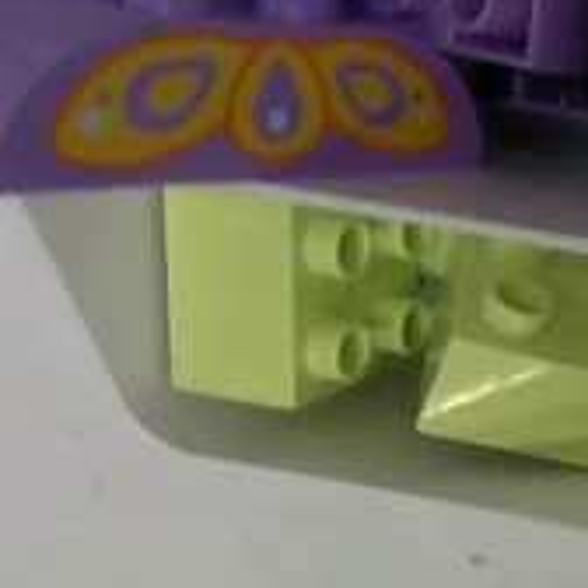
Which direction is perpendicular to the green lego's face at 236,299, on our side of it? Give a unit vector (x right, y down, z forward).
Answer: x=-0.54, y=0.24, z=-0.80
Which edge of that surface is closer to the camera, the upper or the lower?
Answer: Upper.
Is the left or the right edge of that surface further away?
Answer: Left.
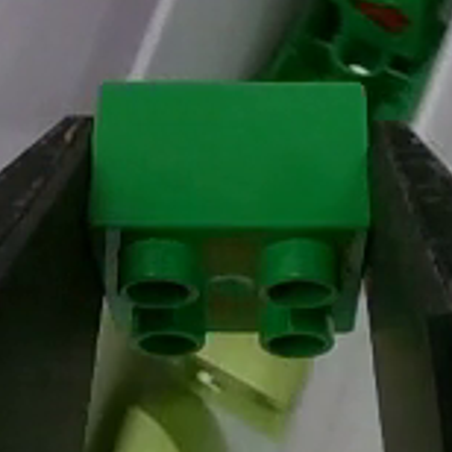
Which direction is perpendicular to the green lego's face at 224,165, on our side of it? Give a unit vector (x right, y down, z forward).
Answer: x=-0.03, y=-0.40, z=-0.91
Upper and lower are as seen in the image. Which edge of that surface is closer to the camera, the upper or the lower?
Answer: Lower.
